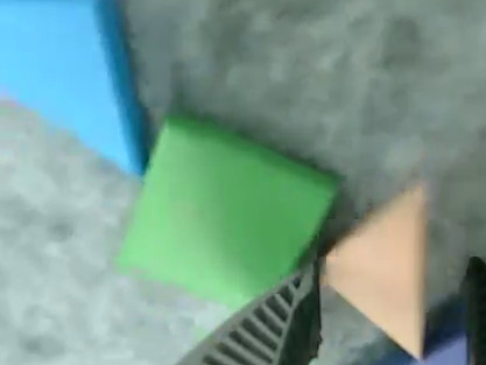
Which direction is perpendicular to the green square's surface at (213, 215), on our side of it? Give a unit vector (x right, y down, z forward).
(-0.17, 0.51, -0.84)
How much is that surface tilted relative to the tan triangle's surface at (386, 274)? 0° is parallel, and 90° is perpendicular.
5 degrees
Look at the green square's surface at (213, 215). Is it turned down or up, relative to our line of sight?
down
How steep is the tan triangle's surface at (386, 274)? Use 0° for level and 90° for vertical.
6 degrees
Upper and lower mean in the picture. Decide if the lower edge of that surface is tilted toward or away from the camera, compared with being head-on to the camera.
away from the camera
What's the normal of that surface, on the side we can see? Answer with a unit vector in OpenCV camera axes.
(-0.25, 0.50, -0.83)
